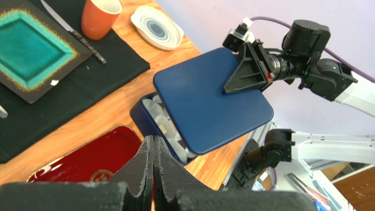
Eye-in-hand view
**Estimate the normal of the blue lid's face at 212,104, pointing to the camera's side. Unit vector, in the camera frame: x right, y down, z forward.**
(0.22, -0.47, -0.86)

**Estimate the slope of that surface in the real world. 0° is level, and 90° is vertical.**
27°

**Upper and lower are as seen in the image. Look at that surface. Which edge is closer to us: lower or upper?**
lower

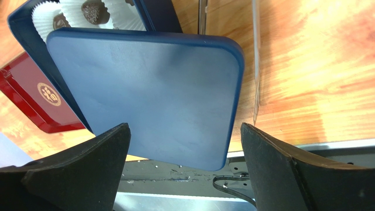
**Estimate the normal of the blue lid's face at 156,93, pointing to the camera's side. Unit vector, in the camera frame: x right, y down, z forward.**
(-0.24, 0.66, -0.72)

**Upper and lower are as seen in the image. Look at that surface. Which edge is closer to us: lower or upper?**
upper

